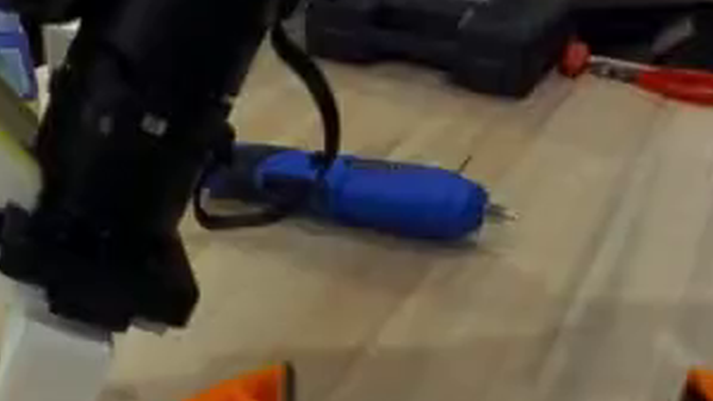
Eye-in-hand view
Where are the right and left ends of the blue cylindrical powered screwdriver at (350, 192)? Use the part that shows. (495, 220) and (207, 165)
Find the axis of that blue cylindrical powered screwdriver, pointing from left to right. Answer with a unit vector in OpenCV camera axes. (0.95, 0.19, -0.26)
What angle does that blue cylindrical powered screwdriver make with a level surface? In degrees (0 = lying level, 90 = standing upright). 1 deg
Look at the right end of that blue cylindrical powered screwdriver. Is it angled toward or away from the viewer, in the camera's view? toward
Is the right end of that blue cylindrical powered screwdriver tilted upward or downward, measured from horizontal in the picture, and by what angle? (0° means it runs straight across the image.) 11 deg down
